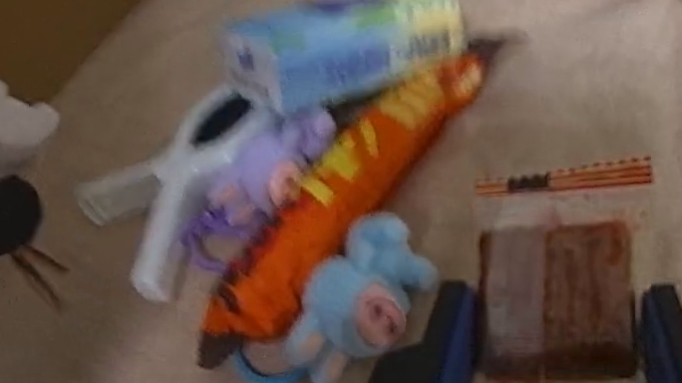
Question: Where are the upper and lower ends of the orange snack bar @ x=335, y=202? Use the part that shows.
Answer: x=477, y=44 and x=202, y=365

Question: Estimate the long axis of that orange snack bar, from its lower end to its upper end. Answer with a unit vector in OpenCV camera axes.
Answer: [0.62, -0.70, 0.35]

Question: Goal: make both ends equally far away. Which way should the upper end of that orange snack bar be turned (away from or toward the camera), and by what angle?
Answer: Turn it 22 degrees toward the camera

